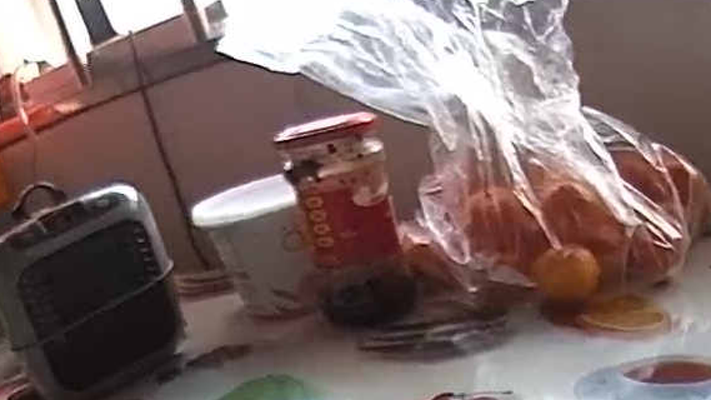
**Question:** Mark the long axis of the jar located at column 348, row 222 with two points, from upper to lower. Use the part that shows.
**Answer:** column 328, row 118 and column 368, row 327

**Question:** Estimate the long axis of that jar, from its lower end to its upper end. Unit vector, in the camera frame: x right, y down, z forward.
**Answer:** [-0.17, -0.96, -0.22]

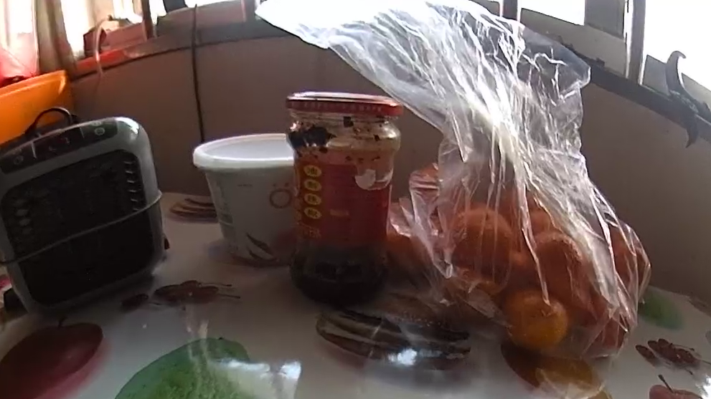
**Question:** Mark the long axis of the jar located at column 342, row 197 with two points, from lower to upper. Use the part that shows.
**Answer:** column 334, row 304 and column 349, row 92

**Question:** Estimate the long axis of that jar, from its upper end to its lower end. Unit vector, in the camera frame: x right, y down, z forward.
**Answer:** [-0.09, 0.95, 0.31]

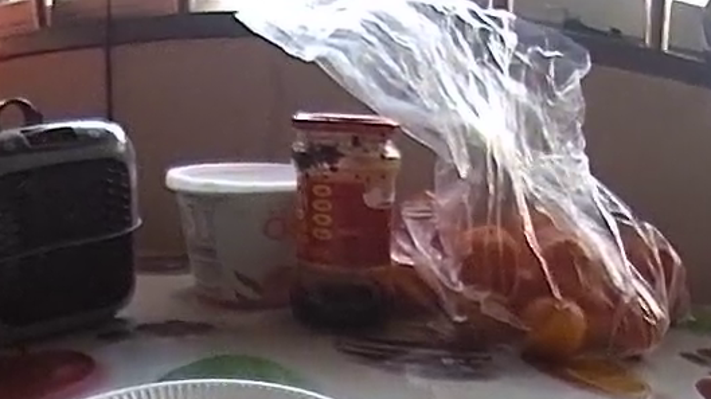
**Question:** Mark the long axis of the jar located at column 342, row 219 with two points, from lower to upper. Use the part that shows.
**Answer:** column 339, row 326 and column 343, row 113

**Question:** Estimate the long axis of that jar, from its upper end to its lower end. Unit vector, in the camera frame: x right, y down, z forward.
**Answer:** [-0.04, 0.99, 0.17]

